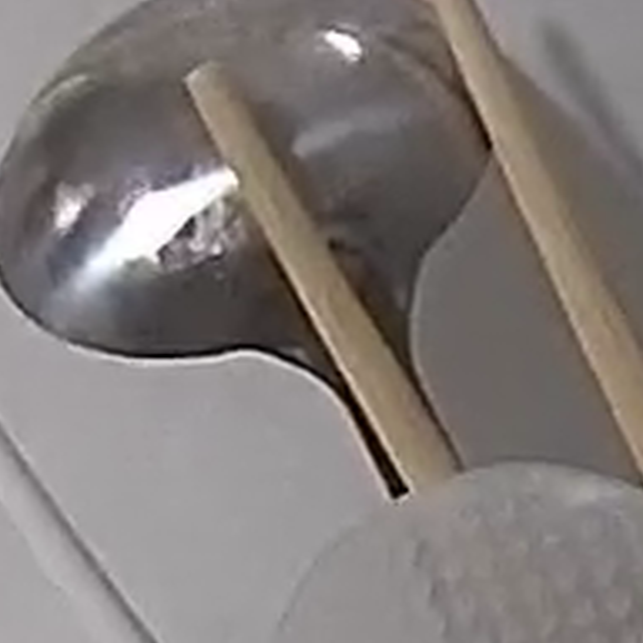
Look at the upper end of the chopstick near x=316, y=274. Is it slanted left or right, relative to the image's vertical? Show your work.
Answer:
Ends: upper x=200, y=62; lower x=437, y=484
Result: left
